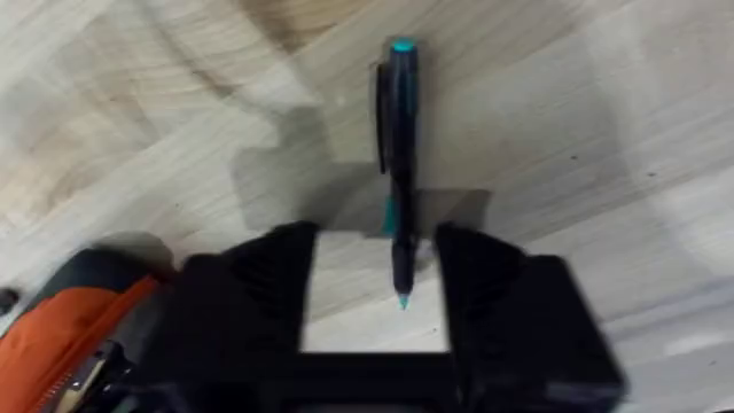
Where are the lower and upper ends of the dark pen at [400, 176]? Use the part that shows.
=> [409, 309] and [390, 39]
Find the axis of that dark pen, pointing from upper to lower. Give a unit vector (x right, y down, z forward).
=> x=0.10, y=0.77, z=0.63
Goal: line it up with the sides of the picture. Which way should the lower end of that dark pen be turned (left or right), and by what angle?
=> Turn it left by 4 deg
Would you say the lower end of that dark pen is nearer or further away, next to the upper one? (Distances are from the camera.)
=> Further away
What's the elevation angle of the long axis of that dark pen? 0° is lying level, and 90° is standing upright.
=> 1 deg
